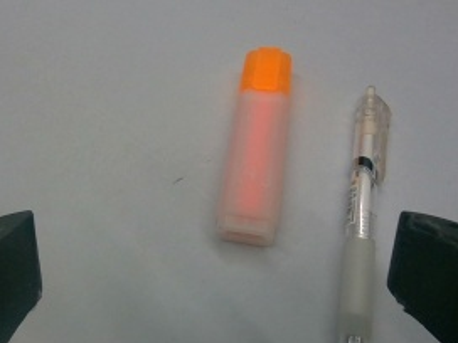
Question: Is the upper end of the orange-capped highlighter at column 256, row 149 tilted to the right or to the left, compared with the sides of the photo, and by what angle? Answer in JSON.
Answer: {"direction": "right", "degrees": 7}

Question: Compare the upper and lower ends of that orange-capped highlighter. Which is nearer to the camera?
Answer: the lower end

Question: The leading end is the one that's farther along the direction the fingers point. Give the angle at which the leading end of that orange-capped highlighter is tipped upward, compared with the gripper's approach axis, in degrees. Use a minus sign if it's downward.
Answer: 43

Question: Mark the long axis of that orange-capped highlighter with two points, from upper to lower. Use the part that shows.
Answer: column 269, row 47 and column 244, row 243

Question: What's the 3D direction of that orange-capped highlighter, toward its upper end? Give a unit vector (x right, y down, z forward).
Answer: x=0.13, y=-0.81, z=0.57

